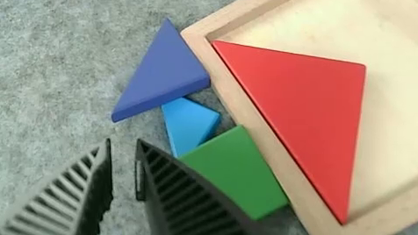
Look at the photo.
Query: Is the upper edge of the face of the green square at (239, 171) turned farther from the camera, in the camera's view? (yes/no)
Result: yes
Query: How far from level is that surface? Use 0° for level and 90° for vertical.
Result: 5 deg
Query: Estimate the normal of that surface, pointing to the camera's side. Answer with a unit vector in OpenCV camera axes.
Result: (-0.13, -0.33, -0.93)
